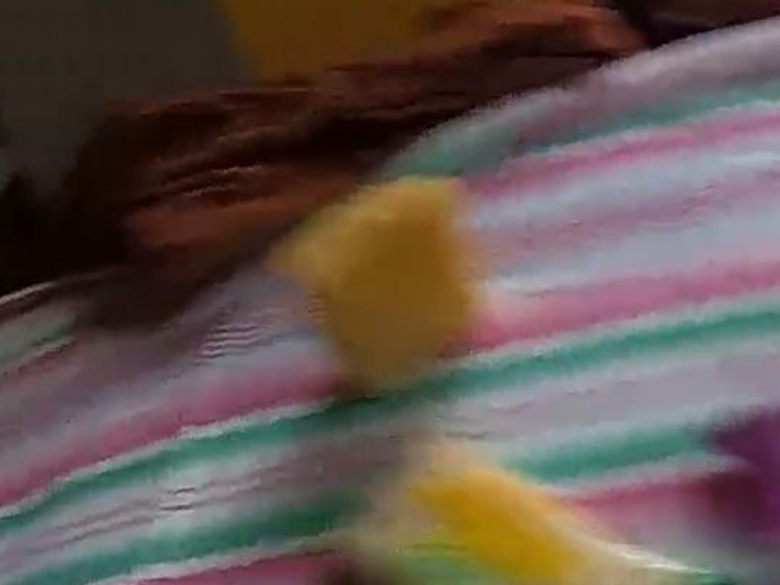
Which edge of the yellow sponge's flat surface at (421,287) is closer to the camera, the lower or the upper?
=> The upper edge
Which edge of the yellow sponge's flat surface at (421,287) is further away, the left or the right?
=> The right edge
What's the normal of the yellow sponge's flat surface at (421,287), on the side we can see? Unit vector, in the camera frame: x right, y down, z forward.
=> [0.40, 0.49, -0.78]
